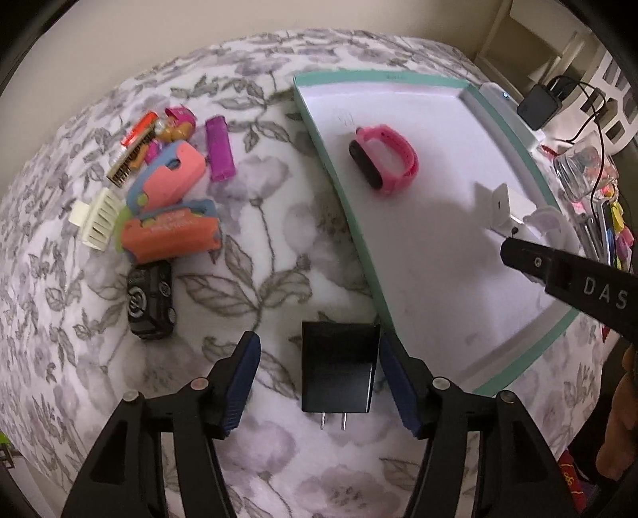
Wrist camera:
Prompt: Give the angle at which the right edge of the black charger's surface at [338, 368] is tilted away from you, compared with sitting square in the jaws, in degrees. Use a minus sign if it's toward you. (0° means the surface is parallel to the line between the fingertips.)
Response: -3

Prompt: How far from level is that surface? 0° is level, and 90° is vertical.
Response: 9 degrees

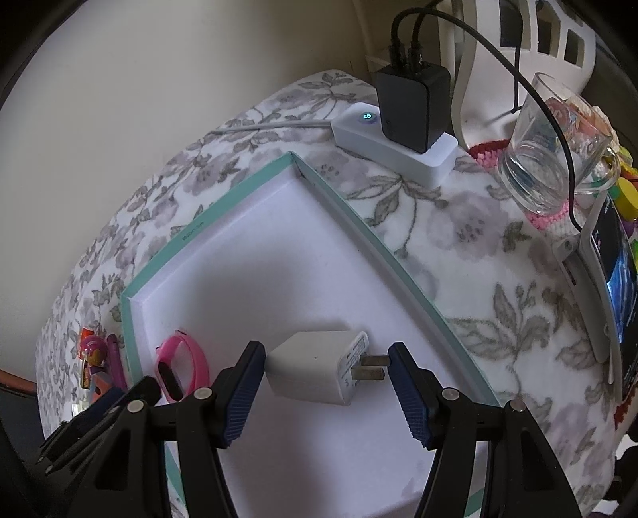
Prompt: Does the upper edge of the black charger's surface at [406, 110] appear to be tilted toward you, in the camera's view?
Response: Yes

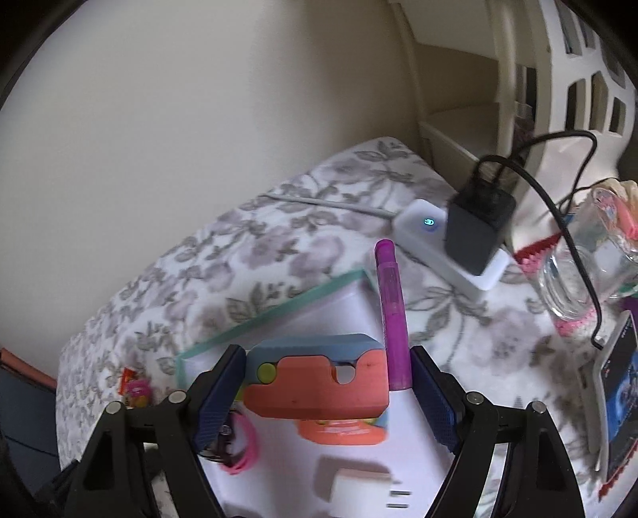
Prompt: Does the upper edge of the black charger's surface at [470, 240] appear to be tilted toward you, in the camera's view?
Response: Yes

